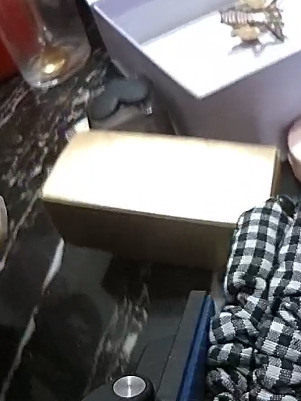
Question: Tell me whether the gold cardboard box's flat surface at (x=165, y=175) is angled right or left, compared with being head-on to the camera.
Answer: left

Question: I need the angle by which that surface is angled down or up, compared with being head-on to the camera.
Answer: 39° up

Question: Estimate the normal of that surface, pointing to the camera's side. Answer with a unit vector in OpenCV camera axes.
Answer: [-0.20, -0.58, -0.79]

